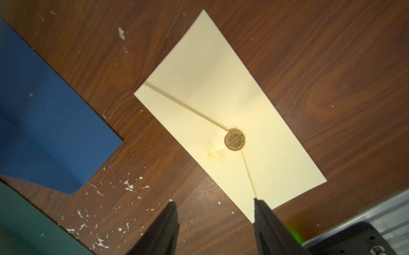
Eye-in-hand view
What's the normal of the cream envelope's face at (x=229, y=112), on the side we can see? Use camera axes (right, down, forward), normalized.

x=-0.11, y=0.23, z=-0.97

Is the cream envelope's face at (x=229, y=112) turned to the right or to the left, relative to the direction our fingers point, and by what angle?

5° left

